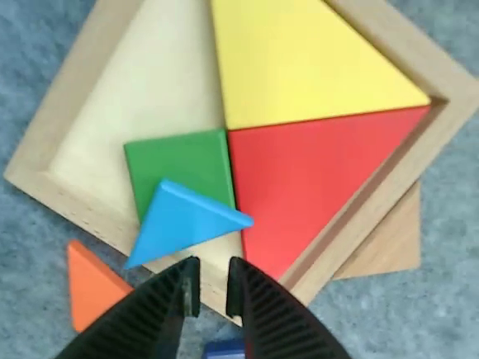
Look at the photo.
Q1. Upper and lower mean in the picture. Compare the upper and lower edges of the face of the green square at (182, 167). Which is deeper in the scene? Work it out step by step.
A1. Normal (right, down, forward): x=0.04, y=0.22, z=-0.97
Result: Lower.

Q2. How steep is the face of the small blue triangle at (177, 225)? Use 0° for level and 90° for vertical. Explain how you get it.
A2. Normal (right, down, forward): x=0.01, y=0.32, z=-0.95
Up: x=-0.02, y=0.20, z=-0.98
Result: 7 deg.

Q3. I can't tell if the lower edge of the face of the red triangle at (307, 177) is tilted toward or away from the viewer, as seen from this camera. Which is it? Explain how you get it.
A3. Normal (right, down, forward): x=0.05, y=0.22, z=-0.97
Result: Away.

